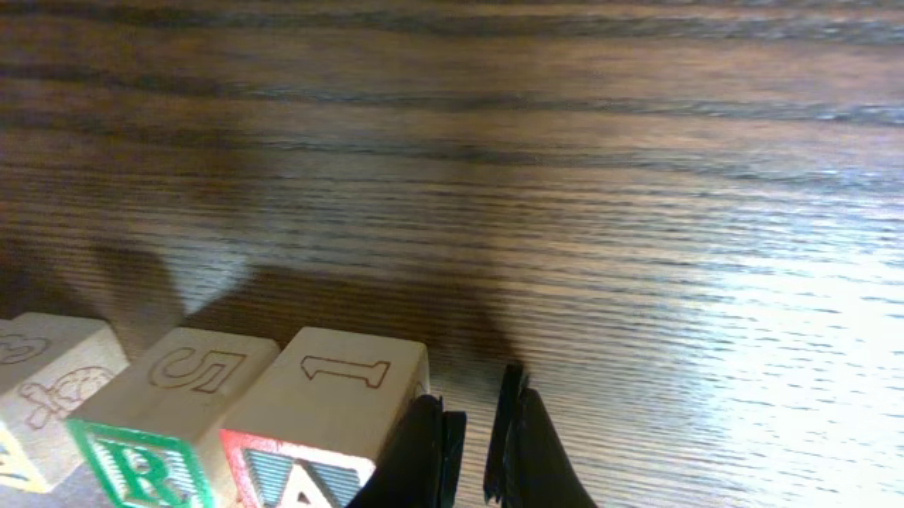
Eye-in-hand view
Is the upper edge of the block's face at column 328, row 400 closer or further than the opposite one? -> further
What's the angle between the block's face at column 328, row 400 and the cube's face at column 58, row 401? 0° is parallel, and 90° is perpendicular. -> 84°
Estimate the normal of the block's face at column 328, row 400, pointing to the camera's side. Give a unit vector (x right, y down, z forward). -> x=-0.05, y=-0.83, z=-0.56
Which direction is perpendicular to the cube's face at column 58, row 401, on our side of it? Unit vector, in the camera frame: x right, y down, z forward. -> x=0.96, y=-0.01, z=-0.26
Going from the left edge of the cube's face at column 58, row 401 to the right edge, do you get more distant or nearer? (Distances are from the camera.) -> more distant
